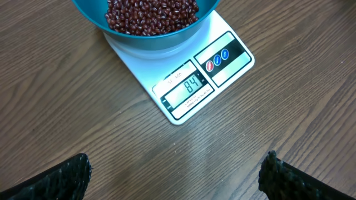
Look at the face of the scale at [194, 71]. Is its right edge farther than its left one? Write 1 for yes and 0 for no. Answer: 1
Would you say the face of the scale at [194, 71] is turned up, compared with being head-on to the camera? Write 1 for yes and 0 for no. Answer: 1
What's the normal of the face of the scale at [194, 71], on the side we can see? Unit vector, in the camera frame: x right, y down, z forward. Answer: [0.09, -0.10, -0.99]
